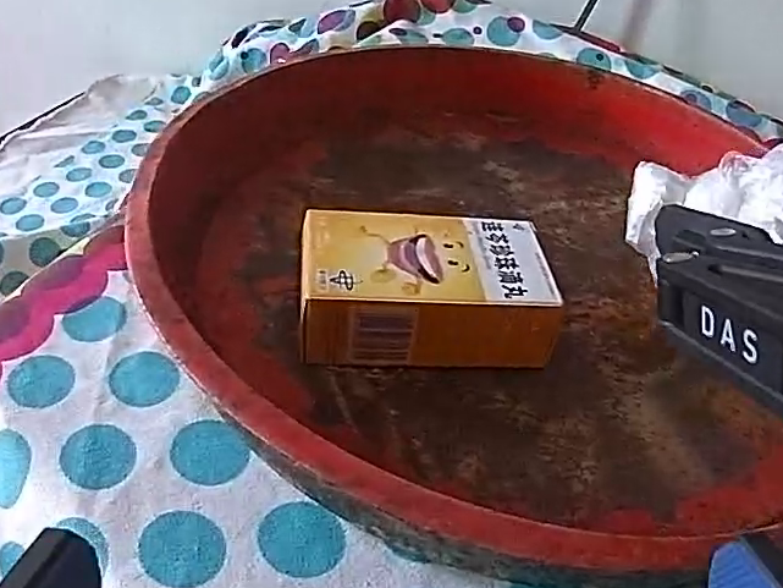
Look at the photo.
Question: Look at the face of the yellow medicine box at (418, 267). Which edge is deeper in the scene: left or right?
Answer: The right edge

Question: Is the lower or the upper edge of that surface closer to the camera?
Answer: The lower edge

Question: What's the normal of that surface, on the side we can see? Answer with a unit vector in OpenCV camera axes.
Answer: [0.11, -0.77, -0.63]

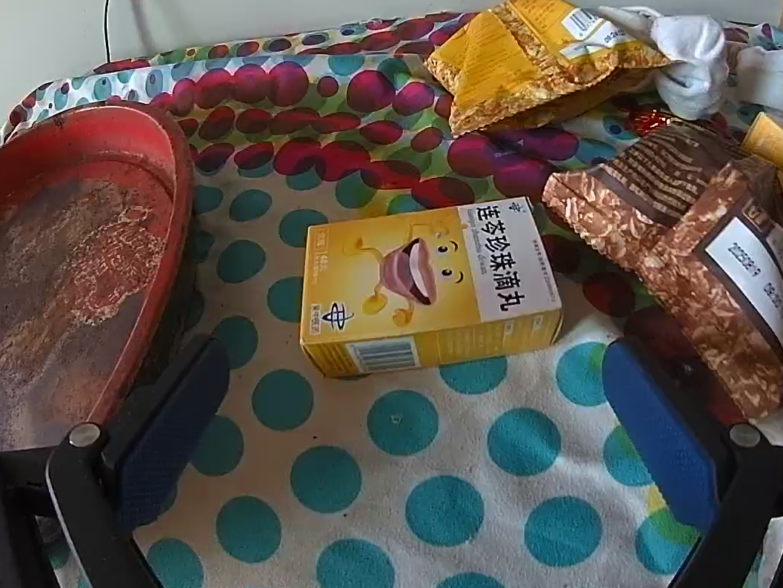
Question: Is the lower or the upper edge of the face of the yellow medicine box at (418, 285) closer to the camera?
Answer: The lower edge

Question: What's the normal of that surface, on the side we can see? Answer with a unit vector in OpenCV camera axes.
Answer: [-0.14, -0.51, -0.85]

